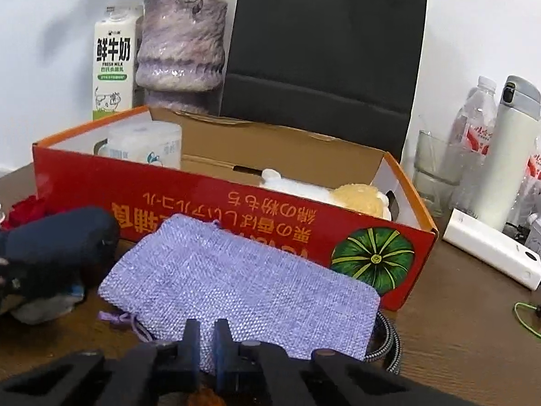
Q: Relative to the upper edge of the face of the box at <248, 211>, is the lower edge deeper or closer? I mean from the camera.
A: Deeper
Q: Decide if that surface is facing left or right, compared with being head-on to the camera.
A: Left
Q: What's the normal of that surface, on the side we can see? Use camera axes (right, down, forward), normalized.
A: [-0.16, 0.42, -0.89]
